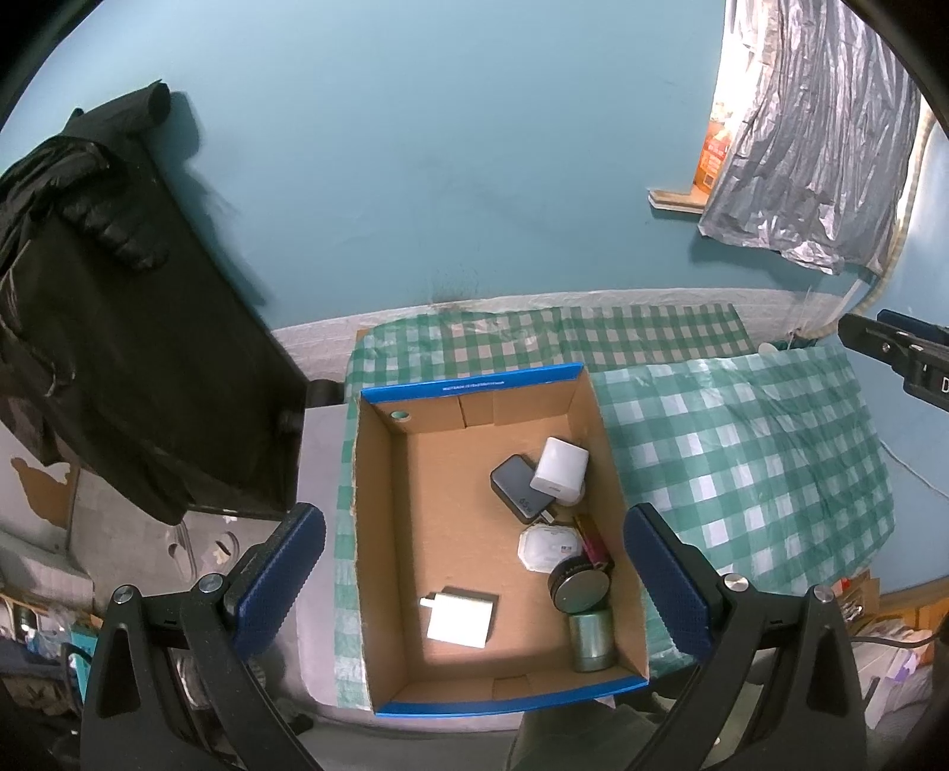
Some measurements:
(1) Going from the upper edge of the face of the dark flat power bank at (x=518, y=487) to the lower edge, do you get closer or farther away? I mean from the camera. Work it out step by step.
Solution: Normal (right, down, forward): (-0.07, -0.51, -0.86)
Result: Closer.
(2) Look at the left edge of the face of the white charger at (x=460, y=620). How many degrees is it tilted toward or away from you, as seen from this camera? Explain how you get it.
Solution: Normal (right, down, forward): (-0.07, -0.51, -0.86)
Result: 6° away.
